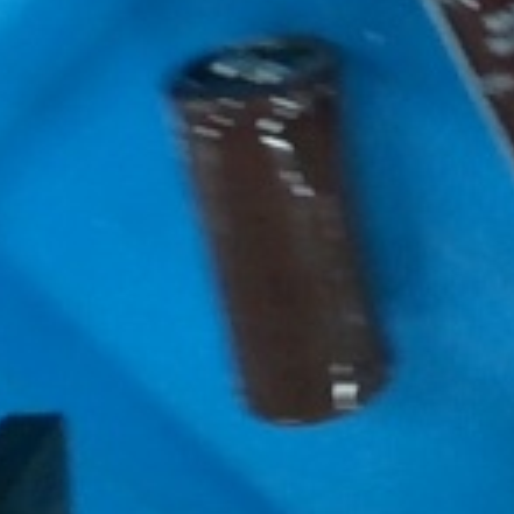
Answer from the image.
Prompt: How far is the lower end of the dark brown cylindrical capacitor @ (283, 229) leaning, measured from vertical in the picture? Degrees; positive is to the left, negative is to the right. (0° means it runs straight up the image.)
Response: -9

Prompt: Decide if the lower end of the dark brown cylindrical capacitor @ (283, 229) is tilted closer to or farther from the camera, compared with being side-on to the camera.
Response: farther from the camera

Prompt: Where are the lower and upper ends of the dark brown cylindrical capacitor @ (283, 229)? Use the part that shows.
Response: (314, 422) and (252, 42)

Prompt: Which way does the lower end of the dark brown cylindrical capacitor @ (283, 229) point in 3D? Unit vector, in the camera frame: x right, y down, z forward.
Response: [0.16, 0.88, 0.44]

